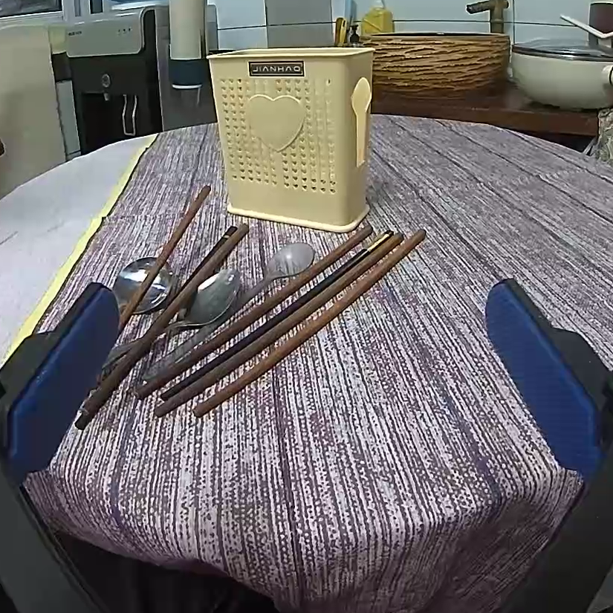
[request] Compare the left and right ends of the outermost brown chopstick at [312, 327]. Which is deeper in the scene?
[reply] right
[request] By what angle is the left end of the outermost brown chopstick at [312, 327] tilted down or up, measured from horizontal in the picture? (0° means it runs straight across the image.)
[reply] down by 39 degrees
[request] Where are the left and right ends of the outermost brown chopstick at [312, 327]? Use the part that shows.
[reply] [195, 415] and [424, 231]
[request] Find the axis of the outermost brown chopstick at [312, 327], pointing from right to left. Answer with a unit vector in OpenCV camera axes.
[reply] (-0.63, 0.49, -0.60)
